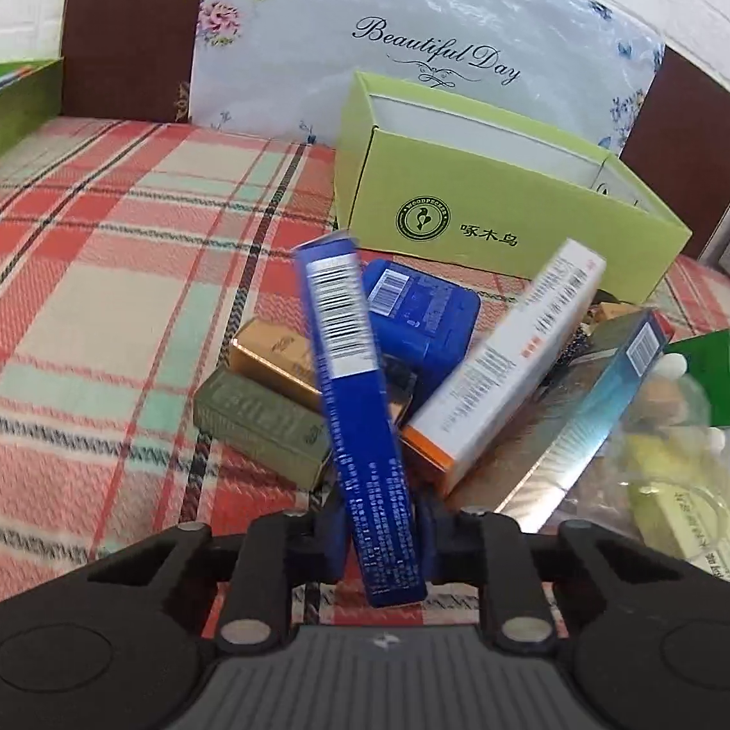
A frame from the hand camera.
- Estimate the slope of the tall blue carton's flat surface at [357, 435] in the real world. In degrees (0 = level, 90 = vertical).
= 42°
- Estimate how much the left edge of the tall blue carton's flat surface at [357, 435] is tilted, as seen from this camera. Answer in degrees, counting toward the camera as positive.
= -4
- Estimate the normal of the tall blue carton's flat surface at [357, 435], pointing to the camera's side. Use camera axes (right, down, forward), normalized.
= x=-0.05, y=-0.08, z=-1.00
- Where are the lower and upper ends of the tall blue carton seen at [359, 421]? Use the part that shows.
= [398, 605] and [324, 235]
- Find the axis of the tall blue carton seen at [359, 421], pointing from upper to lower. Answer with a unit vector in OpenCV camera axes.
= x=0.19, y=0.98, z=-0.09
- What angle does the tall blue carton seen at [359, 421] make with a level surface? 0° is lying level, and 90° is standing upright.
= 33°
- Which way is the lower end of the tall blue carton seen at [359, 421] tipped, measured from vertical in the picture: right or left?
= right
